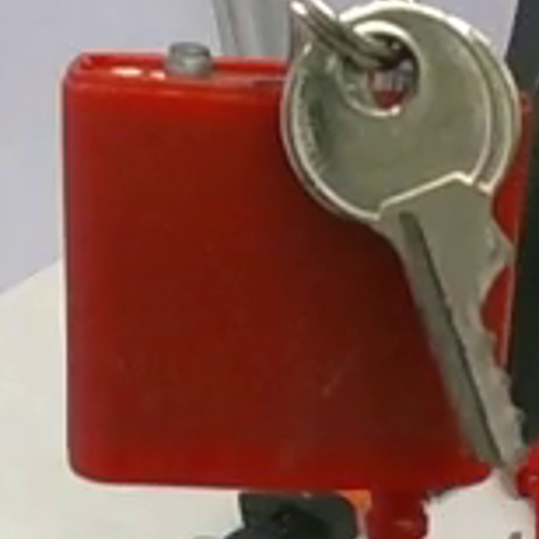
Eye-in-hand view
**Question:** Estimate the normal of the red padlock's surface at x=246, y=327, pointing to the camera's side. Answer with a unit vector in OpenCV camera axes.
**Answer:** x=0.00, y=0.24, z=-0.97

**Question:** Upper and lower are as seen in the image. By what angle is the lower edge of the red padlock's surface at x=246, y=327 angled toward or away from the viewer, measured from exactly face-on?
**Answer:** Away by 17°.

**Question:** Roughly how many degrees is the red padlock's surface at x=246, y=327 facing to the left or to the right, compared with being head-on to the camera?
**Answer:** Left by 1°.

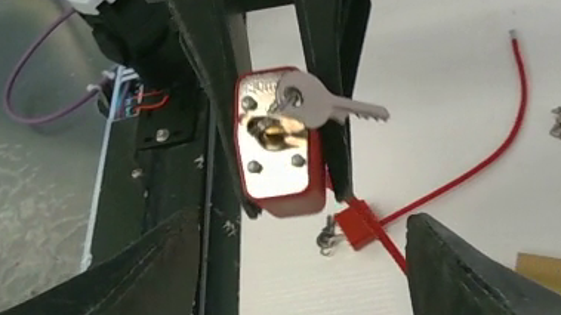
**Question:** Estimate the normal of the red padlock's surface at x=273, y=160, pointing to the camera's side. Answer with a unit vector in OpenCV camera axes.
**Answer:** x=-0.11, y=0.09, z=-0.99

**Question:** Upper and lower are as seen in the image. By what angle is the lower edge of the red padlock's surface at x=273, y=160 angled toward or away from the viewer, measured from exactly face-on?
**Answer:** Away by 6°.

